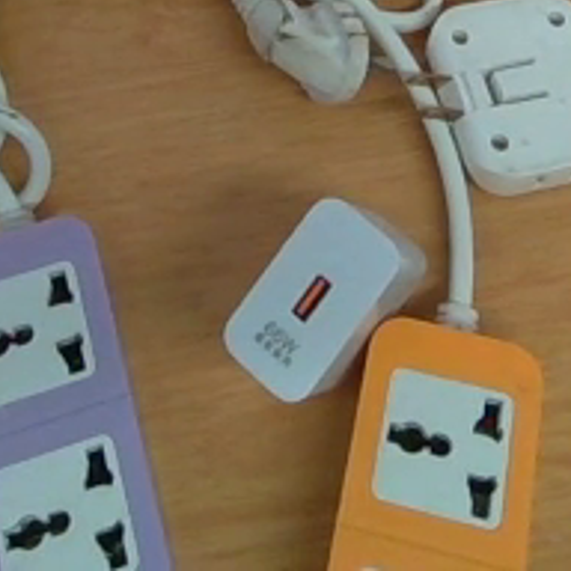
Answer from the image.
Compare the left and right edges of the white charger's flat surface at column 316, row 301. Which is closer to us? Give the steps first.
Normal (right, down, forward): [-0.22, -0.02, -0.98]
Result: The right edge.
